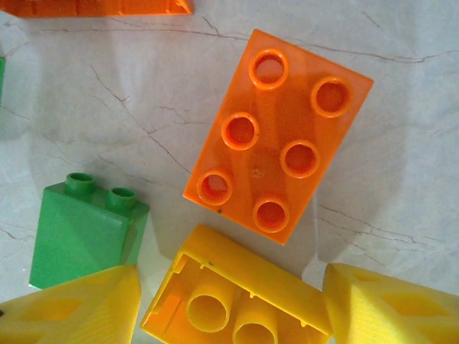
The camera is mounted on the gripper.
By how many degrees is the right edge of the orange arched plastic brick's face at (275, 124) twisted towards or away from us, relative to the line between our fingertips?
Towards us by 11 degrees.

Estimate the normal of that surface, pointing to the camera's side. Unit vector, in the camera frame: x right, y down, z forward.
(-0.20, 0.16, -0.97)

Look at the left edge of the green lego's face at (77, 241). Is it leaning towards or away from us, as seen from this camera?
Away from us.

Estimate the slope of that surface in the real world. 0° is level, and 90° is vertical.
1 degree.

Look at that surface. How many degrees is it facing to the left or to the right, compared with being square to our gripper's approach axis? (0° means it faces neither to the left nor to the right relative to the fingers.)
To the left by 10 degrees.

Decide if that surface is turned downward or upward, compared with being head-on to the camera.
Downward.

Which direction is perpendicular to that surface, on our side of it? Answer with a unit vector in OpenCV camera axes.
(-0.17, 0.17, -0.97)

